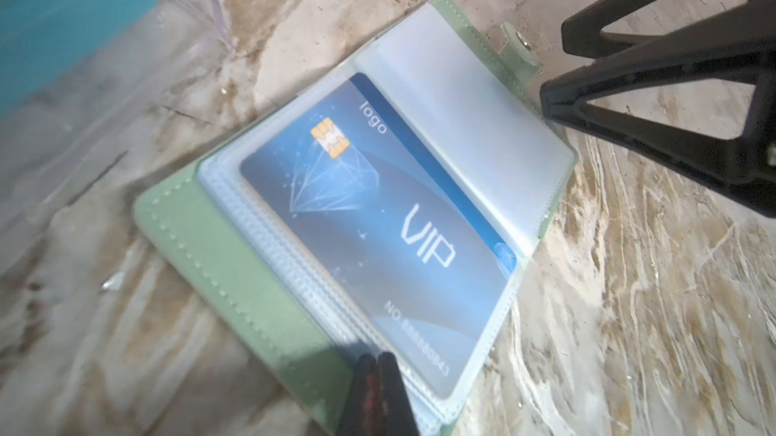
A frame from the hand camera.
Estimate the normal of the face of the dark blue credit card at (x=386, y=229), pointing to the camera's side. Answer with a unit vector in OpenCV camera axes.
x=0.46, y=-0.22, z=-0.86
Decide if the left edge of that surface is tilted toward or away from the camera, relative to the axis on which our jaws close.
Toward.
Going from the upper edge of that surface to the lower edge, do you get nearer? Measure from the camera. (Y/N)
Y
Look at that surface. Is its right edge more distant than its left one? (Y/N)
Y
